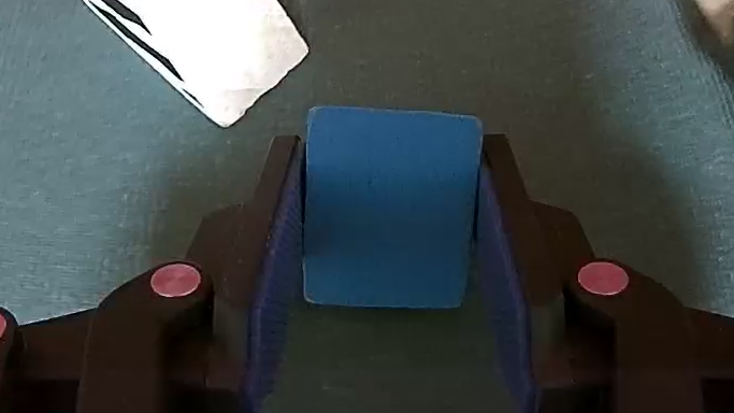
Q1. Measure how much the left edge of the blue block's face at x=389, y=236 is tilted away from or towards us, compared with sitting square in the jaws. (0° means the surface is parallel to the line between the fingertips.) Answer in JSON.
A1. {"direction": "away", "degrees": 1}

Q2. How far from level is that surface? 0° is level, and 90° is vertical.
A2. 50 degrees

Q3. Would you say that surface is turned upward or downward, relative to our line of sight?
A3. Down

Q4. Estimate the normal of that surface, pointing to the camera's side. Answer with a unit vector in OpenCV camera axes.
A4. [-0.04, 0.47, -0.88]

